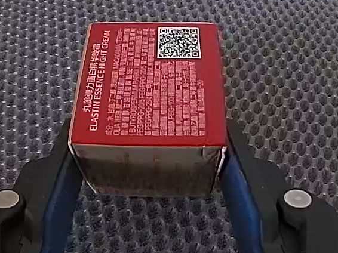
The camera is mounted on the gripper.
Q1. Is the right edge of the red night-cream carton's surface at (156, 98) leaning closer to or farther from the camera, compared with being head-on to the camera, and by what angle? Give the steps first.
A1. Normal (right, down, forward): x=-0.01, y=-0.48, z=-0.88
Result: 3° closer.

